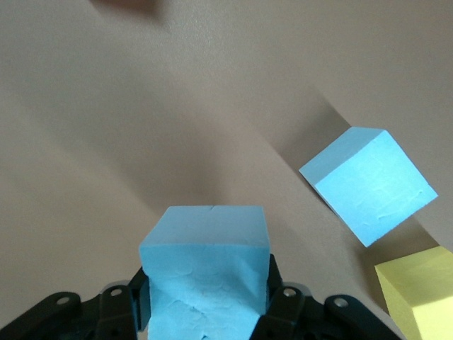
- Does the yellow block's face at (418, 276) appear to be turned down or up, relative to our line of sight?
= up
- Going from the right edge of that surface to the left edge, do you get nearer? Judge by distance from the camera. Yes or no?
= no
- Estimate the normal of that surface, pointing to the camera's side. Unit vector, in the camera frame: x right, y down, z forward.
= [-0.37, -0.92, -0.14]
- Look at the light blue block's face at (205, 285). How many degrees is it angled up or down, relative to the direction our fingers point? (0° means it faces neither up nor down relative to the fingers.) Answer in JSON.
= {"direction": "down", "degrees": 4}
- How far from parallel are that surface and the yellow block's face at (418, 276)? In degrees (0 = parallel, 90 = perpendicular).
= 89 deg
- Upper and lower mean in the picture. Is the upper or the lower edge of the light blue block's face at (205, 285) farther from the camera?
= lower
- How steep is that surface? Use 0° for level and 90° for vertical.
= 2 deg
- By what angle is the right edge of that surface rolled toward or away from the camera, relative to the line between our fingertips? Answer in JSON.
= {"direction": "toward", "degrees": 2}
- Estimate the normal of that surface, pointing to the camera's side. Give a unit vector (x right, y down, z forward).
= [-0.05, 0.16, -0.99]
